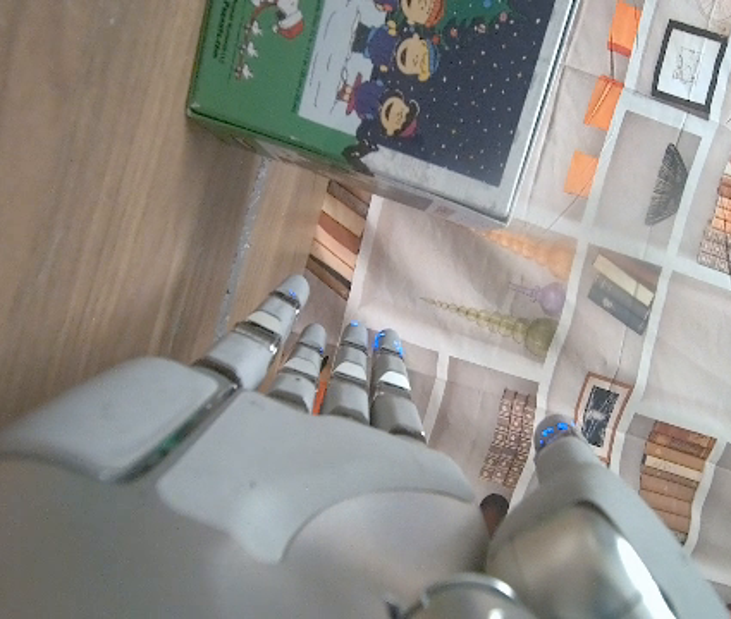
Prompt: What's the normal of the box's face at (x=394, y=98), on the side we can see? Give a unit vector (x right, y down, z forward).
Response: [-0.04, 0.11, -0.99]

